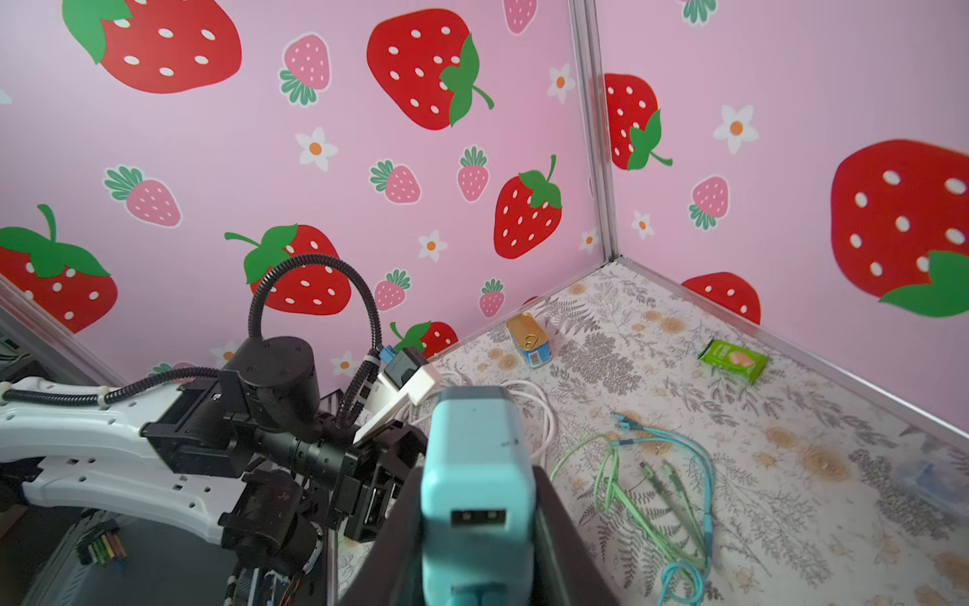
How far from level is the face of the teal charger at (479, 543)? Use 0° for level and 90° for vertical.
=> 67°
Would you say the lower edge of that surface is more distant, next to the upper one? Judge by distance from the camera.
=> yep
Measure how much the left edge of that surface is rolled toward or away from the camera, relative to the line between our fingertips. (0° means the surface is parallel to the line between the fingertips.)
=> 0°
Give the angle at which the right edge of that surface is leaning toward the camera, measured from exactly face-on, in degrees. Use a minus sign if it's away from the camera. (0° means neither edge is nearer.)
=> -1
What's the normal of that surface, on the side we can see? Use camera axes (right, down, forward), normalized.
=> (0.02, 0.18, -0.98)
